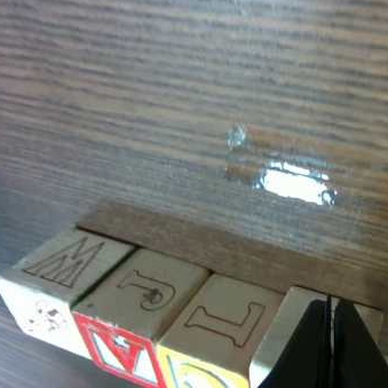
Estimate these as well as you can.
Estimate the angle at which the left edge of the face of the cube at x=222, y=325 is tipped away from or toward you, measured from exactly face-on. away by 7 degrees
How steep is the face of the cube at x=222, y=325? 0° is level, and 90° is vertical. 87 degrees
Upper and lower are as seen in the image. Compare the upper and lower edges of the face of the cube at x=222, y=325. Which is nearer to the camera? lower
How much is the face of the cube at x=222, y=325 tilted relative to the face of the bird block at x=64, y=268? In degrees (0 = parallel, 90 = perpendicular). 3 degrees
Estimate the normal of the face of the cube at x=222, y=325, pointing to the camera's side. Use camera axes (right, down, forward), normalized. [-0.11, -0.80, -0.59]
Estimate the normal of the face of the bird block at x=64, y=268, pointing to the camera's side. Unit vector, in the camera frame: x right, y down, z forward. [-0.10, -0.83, -0.55]
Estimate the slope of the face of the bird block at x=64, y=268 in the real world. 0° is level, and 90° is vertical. 90 degrees
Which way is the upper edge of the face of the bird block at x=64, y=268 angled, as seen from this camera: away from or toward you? away
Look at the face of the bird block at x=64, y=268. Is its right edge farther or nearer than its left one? nearer
